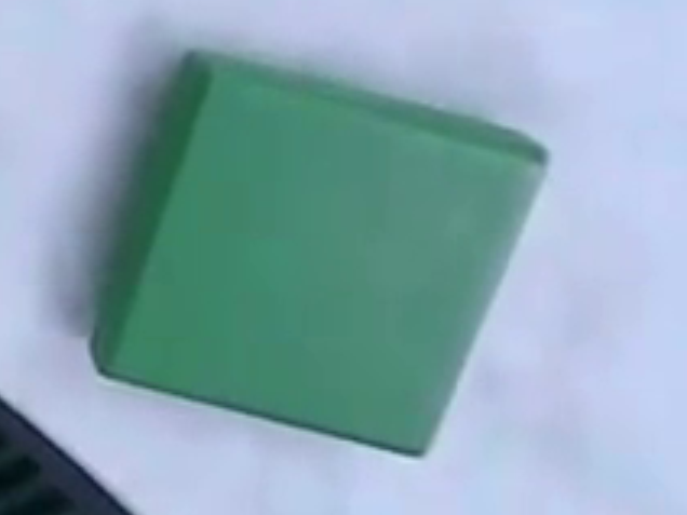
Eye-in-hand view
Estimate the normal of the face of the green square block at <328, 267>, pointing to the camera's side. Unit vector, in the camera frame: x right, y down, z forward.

[0.28, 0.35, -0.89]

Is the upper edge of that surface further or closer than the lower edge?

closer

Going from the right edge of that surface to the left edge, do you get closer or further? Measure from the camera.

closer

